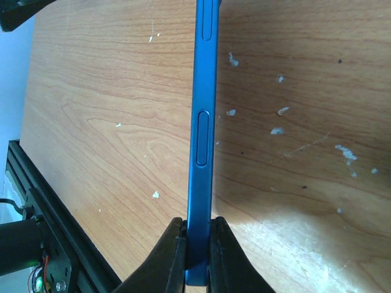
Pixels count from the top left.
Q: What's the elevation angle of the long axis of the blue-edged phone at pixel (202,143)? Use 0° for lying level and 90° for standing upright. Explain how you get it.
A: Ends: upper (208,0); lower (197,285)
Axis, lower to upper (right, down, forward): x=0.04, y=-1.00, z=0.03
Up: x=-0.66, y=-0.02, z=-0.75
Result: 2 degrees
